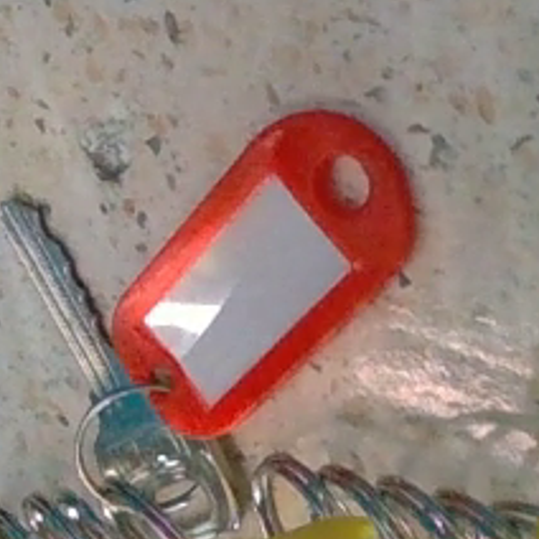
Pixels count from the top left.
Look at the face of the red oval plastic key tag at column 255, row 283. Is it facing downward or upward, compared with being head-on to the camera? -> Downward
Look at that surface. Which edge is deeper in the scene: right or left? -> The left edge
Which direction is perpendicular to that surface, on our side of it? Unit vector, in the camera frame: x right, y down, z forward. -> x=-0.54, y=0.29, z=-0.79
